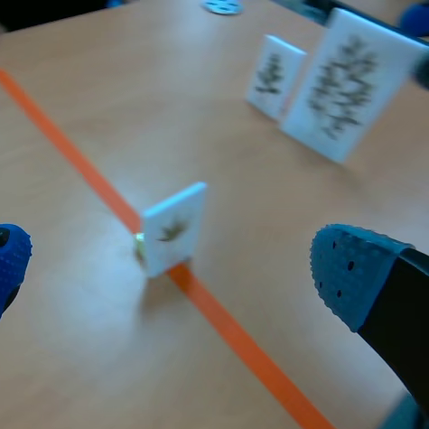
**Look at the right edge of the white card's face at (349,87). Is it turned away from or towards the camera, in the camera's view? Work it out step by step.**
Normal (right, down, forward): [-0.62, 0.53, -0.58]
Result: Towards.

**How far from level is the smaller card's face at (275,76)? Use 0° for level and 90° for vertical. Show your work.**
Normal (right, down, forward): [-0.66, 0.46, -0.60]
Up: [0.23, -0.60, -0.77]
Result: 88°.

